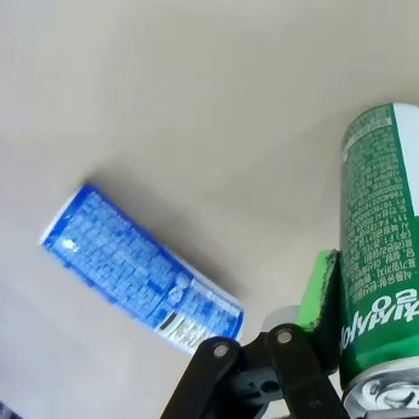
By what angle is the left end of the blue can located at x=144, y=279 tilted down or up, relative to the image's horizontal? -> 35 deg up.
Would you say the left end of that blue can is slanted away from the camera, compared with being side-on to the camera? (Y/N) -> N
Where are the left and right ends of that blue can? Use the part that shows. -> x=58, y=211 and x=237, y=338
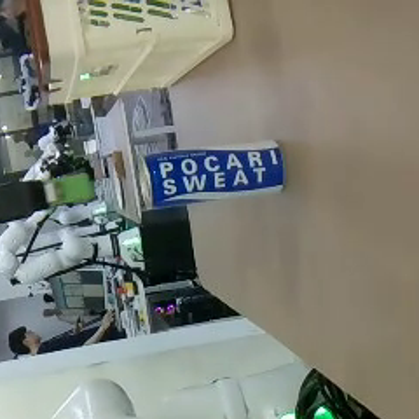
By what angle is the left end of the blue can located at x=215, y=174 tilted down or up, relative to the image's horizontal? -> 8 deg down.
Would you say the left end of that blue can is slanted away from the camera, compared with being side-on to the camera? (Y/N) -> N
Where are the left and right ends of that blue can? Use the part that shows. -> x=148, y=184 and x=283, y=165
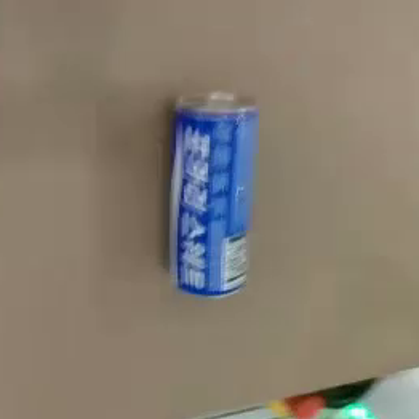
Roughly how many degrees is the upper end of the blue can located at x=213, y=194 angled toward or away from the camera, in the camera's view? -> 20 deg toward.
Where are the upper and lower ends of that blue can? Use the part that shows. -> x=219, y=93 and x=210, y=296
